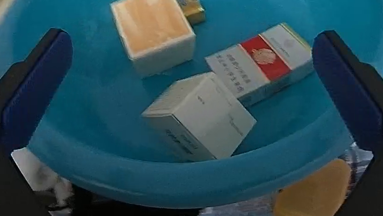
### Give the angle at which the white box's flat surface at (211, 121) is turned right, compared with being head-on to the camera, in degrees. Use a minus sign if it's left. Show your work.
Normal (right, down, forward): (0.52, -0.03, -0.85)
Result: 35

